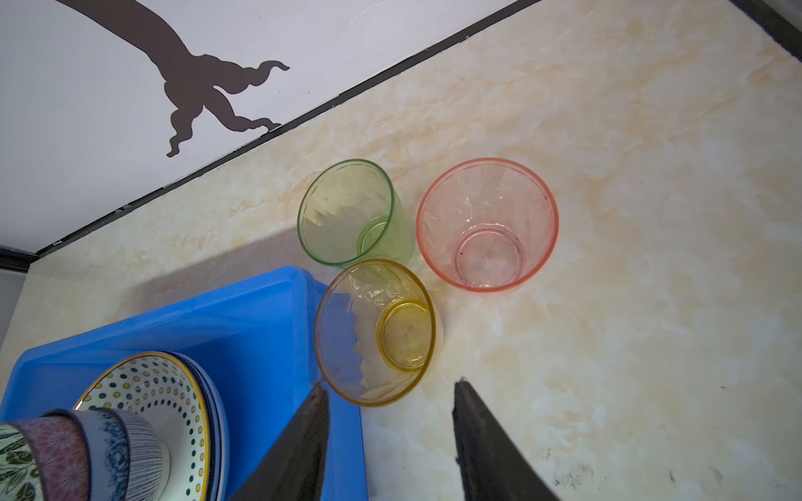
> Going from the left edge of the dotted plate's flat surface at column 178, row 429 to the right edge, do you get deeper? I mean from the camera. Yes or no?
no
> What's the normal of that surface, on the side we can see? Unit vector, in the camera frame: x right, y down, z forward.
[-0.27, -0.32, -0.91]
